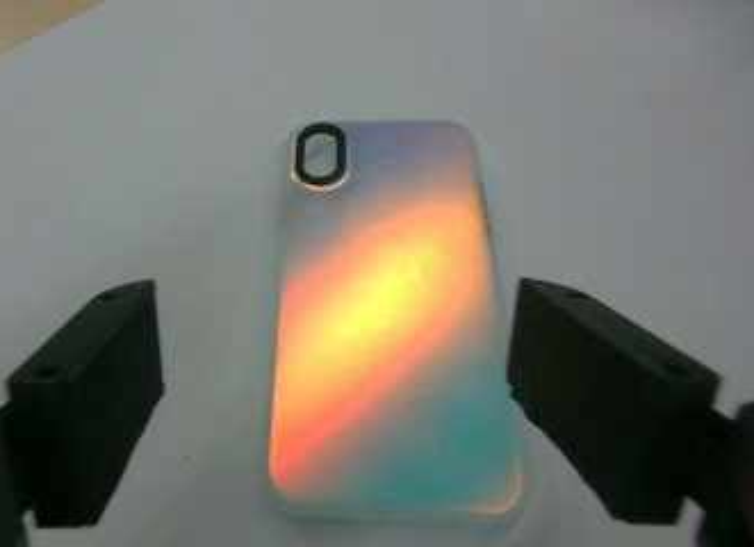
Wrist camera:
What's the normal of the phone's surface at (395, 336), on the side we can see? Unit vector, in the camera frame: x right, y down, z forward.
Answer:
x=0.10, y=-0.50, z=-0.86
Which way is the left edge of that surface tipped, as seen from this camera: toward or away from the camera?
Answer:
Toward
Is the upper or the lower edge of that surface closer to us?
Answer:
Lower
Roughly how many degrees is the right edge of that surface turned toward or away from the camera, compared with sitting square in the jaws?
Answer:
3° toward
